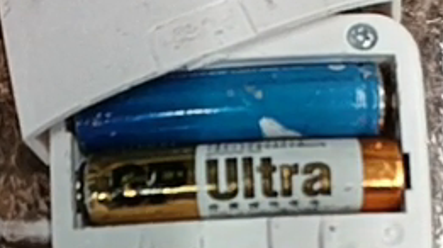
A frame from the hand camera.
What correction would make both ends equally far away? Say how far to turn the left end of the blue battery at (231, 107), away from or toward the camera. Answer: turn it 4° toward the camera
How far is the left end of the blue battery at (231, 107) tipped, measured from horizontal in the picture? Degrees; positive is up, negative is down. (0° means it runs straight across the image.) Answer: -6
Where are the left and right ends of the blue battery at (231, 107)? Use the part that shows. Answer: (73, 127) and (389, 96)
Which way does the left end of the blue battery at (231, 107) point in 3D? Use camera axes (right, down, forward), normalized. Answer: [-0.99, 0.10, 0.08]
